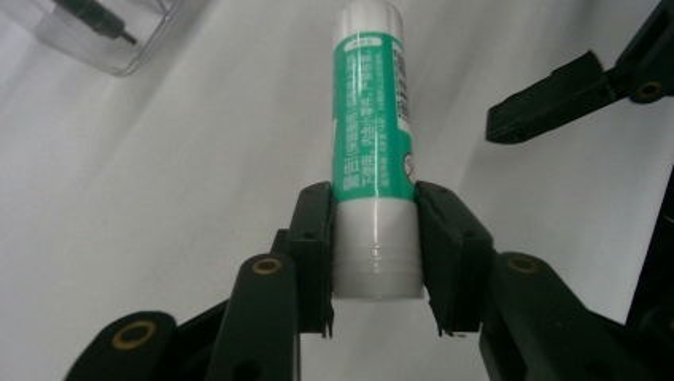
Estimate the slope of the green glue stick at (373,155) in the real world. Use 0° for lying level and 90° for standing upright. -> 3 degrees.
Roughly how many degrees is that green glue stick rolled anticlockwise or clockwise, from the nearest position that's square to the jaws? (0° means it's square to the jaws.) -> 2 degrees anticlockwise.
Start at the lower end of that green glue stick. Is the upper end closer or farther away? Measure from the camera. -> Farther away.
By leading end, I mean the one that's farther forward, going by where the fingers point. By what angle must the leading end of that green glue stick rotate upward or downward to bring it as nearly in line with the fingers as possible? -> Turn it 56 degrees down.
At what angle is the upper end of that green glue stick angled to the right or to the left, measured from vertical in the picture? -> 4 degrees left.
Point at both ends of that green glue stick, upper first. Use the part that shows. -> (363,0) and (382,299)
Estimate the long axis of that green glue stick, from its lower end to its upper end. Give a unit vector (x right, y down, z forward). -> x=-0.03, y=-0.96, z=0.28
